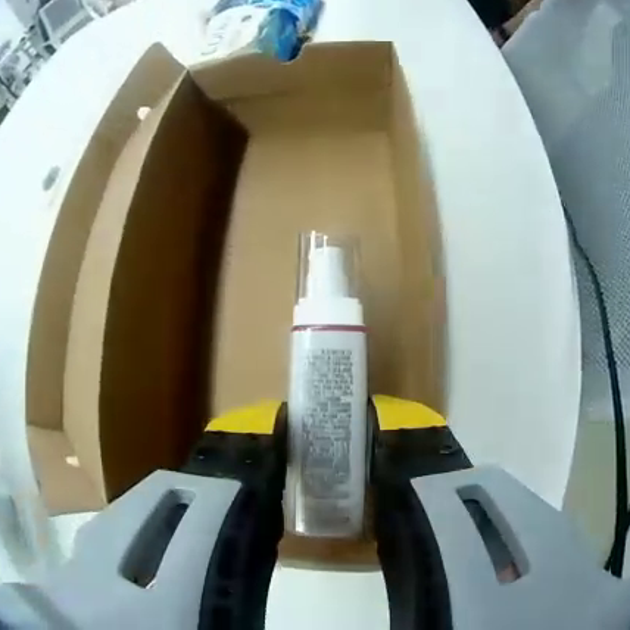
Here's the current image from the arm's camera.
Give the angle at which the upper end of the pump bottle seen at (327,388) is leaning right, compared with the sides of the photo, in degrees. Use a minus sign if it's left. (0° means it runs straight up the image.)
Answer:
0
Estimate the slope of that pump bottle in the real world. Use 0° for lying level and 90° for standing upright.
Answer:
11°
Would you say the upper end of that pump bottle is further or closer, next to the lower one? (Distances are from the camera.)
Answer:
Further
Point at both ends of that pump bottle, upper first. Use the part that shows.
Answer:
(326,233) and (325,539)
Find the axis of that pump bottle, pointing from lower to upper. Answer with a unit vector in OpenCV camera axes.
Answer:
[0.01, -0.94, 0.35]
